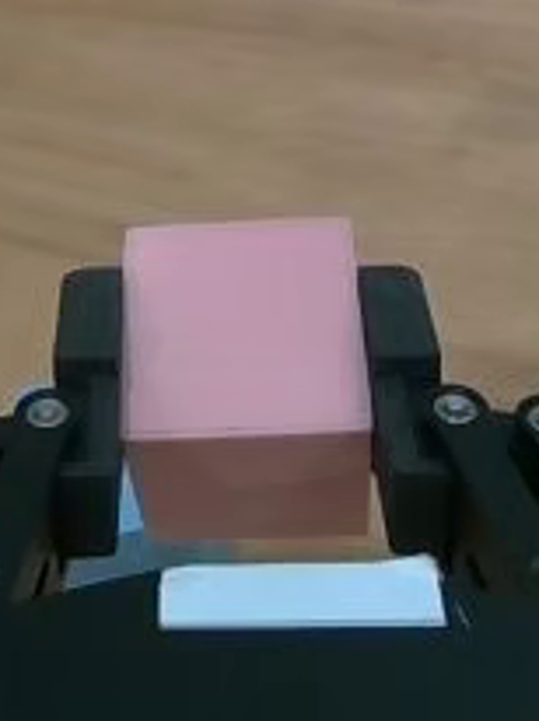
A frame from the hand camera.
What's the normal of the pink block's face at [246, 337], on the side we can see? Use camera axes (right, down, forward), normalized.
x=-0.08, y=-0.52, z=-0.85
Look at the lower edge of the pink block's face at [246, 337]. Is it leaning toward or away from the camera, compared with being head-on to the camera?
Toward.
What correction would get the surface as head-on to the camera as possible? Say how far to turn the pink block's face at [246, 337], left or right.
Turn it right by 6°.
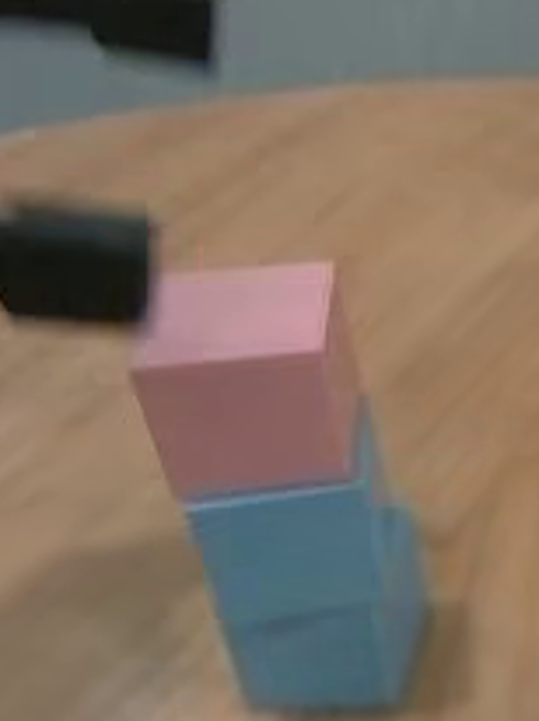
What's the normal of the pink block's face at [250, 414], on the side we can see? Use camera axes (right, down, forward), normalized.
x=-0.14, y=0.56, z=-0.81
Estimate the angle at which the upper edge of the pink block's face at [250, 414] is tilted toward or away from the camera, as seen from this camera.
Toward by 37°.
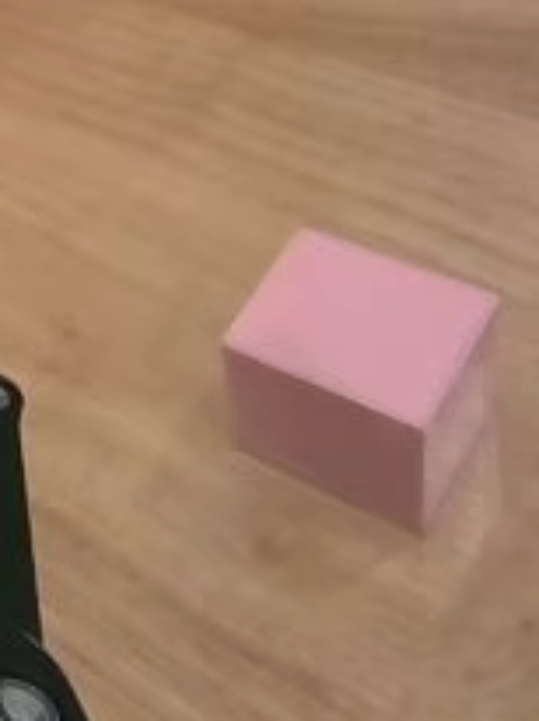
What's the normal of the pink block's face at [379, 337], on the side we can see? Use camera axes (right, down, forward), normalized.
x=0.01, y=-0.60, z=-0.80
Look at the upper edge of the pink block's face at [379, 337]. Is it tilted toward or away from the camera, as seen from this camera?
Away.
